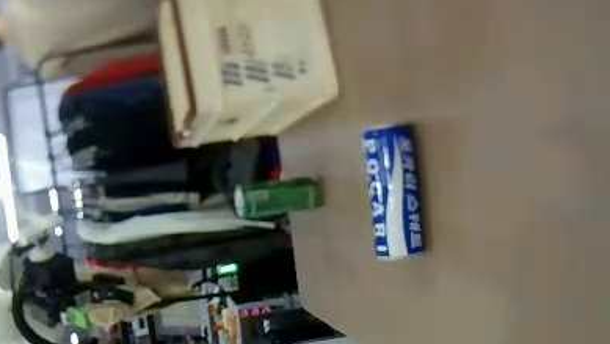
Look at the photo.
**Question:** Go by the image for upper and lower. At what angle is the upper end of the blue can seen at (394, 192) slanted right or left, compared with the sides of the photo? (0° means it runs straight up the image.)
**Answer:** Left by 7°.

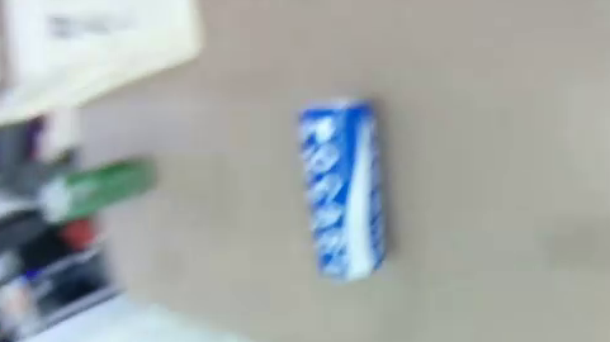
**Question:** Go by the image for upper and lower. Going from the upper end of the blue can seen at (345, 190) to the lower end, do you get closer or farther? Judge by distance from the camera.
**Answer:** Farther.

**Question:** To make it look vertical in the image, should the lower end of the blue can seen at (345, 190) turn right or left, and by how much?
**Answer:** Turn it left by 8°.

